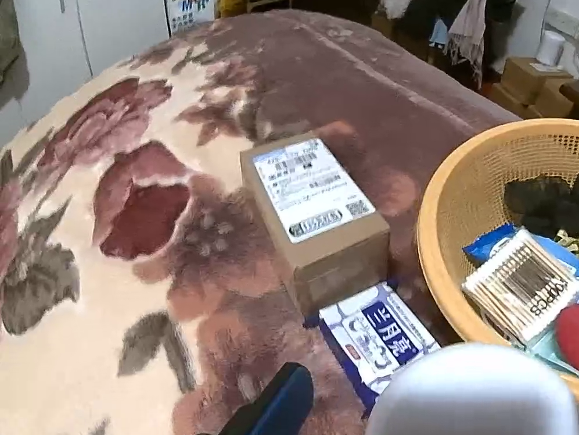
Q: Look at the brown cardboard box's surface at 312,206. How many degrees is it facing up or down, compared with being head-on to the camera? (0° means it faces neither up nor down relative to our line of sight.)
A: 48° up
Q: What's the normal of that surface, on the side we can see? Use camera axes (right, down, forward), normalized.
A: [-0.14, -0.71, -0.69]
